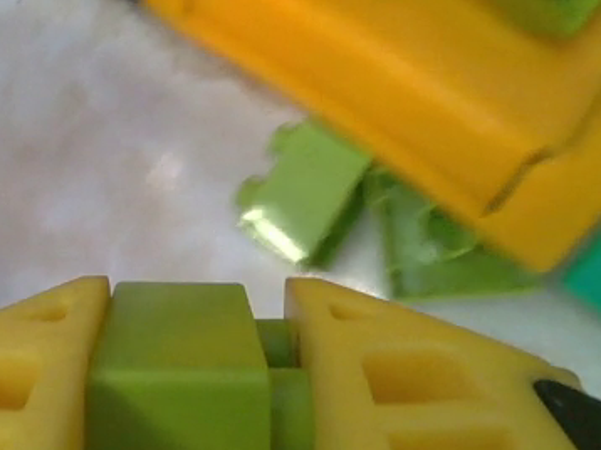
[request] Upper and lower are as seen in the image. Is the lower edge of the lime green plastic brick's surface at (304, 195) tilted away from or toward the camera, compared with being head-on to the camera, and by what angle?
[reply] 8° toward the camera.
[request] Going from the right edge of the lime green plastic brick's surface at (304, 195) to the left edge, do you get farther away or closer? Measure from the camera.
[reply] Farther away.
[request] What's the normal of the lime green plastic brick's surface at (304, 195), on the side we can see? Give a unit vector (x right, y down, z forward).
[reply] (-0.18, -0.09, -0.98)
